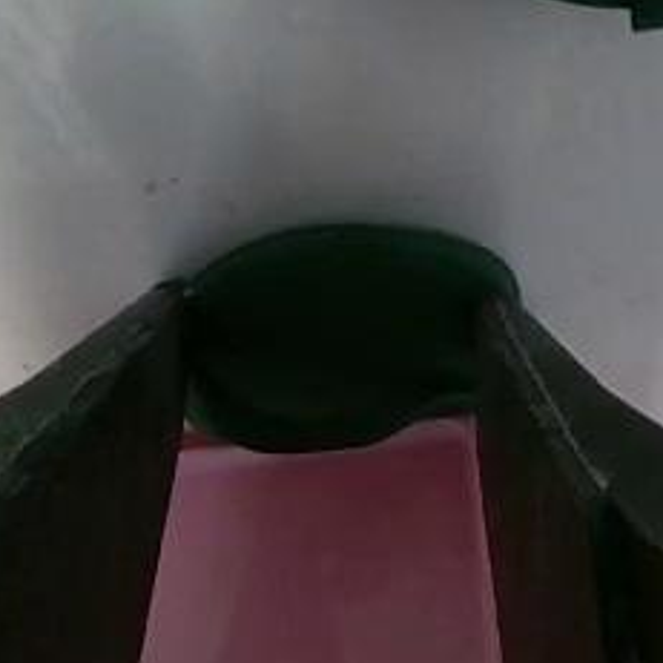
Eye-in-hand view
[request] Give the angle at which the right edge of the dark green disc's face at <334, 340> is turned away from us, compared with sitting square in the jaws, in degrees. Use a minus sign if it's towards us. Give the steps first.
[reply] Normal (right, down, forward): (0.00, 0.66, -0.75)
Line between the fingertips: (1.00, 0.01, -0.04)
Result: 2
